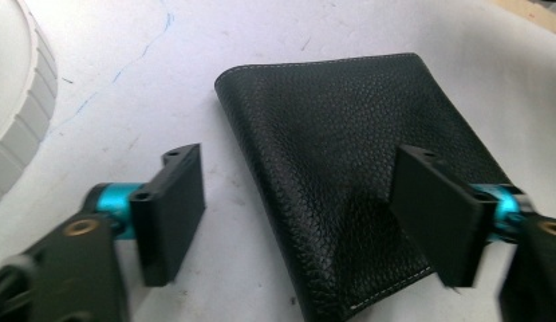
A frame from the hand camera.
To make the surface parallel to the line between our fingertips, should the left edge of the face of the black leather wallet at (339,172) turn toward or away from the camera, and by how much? turn it away from the camera by 13°
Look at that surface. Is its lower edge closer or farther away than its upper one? closer
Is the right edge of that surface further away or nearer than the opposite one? further away
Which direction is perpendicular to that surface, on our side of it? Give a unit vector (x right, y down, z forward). x=0.25, y=-0.49, z=-0.84
